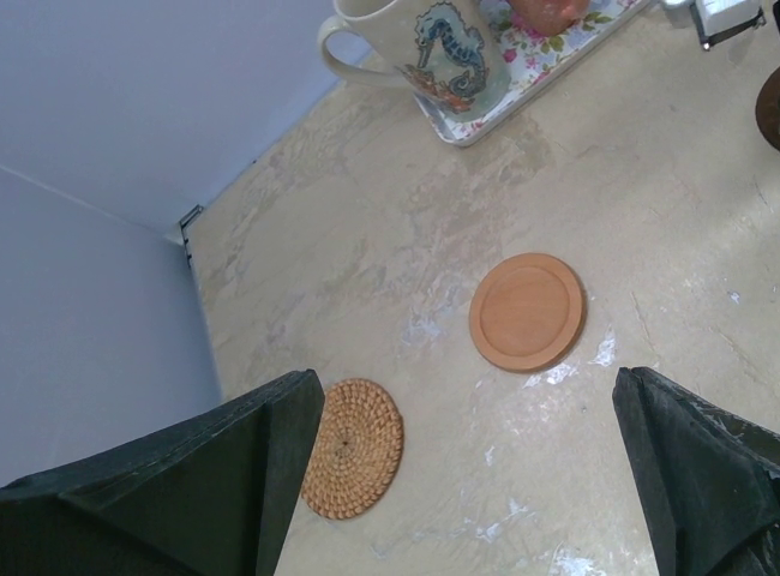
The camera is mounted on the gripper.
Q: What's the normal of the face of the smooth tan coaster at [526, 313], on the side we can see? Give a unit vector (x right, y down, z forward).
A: x=-0.60, y=-0.34, z=-0.72
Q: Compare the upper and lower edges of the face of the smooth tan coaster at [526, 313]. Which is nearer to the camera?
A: Lower
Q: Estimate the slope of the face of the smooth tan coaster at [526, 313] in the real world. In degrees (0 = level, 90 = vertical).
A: 0 deg
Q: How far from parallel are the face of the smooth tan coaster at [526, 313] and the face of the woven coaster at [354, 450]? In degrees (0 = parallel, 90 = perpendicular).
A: 0 deg
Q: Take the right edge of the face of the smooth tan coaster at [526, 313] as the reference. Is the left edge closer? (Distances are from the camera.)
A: No
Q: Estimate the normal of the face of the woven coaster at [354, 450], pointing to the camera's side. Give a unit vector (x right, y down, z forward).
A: x=-0.59, y=-0.35, z=-0.72
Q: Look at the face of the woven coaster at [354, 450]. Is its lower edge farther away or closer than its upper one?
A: Closer
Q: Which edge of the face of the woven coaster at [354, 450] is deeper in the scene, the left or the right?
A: Left
